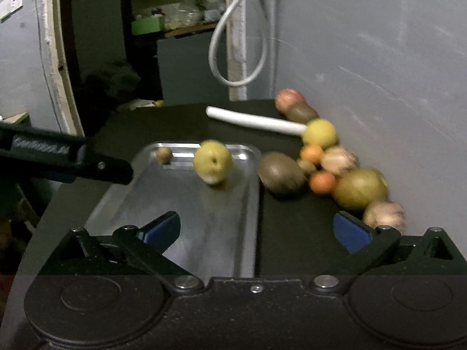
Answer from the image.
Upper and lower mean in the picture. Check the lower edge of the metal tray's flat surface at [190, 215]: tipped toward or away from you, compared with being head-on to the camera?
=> Toward.
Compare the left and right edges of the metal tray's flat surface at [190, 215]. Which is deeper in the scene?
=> The left edge.
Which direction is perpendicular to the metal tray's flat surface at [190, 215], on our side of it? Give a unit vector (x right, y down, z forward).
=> [-0.07, -0.78, -0.62]
